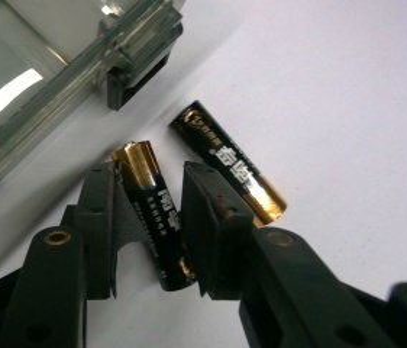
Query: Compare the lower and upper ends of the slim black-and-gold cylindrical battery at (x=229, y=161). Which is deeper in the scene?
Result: Lower
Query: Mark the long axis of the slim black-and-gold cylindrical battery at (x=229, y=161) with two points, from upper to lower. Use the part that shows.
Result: (x=183, y=110) and (x=279, y=217)
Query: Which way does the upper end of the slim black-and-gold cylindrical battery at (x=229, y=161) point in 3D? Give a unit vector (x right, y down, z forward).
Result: x=-0.65, y=-0.74, z=-0.20
